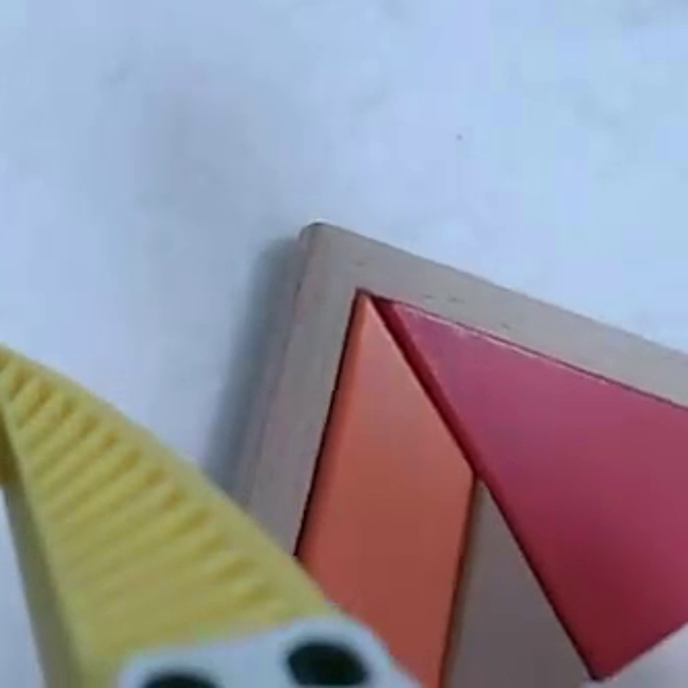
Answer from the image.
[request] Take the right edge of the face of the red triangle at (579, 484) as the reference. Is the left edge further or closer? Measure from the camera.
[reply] Closer.
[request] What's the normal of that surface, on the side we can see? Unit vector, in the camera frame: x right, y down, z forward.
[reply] [0.41, -0.15, -0.90]
